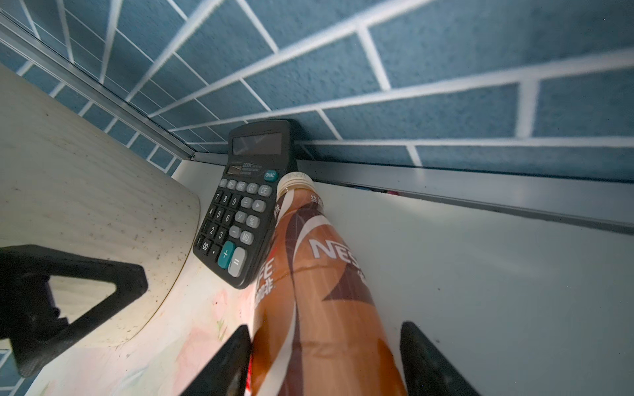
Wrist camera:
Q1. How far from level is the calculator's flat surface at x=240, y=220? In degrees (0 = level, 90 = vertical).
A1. 8 degrees.

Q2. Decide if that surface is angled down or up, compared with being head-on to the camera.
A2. Up.

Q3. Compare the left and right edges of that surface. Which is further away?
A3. Left.

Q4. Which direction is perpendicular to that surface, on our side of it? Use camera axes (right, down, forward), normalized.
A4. [-0.60, -0.37, -0.71]

